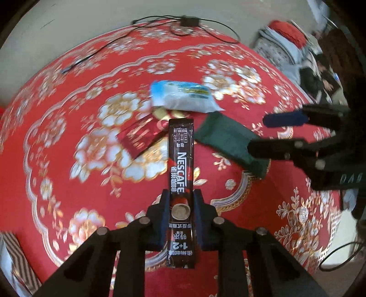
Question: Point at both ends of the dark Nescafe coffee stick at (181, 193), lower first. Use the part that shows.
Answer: (180, 268) and (182, 118)

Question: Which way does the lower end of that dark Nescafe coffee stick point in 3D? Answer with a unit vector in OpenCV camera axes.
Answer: (-0.01, 0.92, -0.38)

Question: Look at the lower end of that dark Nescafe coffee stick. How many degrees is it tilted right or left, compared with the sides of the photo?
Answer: Left by 1°.

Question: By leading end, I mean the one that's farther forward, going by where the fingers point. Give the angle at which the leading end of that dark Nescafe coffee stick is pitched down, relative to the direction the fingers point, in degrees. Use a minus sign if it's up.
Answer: -56

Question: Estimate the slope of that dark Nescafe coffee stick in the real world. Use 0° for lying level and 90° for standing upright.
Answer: 2°.

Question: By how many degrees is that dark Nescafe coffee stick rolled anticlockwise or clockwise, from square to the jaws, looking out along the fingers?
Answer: Clockwise by 1°.

